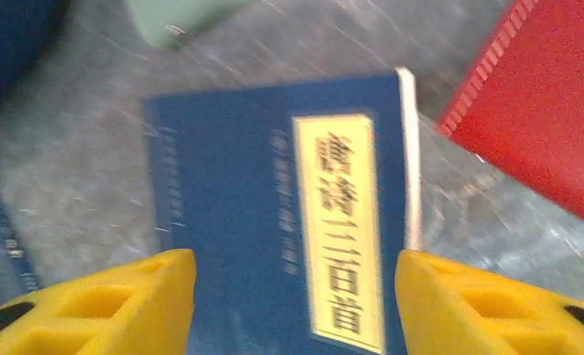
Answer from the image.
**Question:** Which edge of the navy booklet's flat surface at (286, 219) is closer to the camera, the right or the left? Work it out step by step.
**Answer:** Normal (right, down, forward): [-0.47, 0.25, -0.85]
Result: Right.

